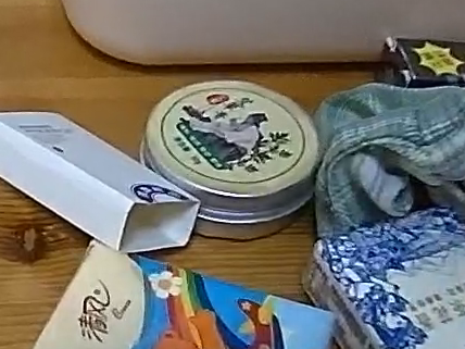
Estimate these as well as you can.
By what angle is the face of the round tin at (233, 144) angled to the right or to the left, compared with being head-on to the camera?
Right by 9 deg
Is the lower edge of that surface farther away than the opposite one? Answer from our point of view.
Nope
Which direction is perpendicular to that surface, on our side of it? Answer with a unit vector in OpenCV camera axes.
[0.11, -0.72, -0.69]
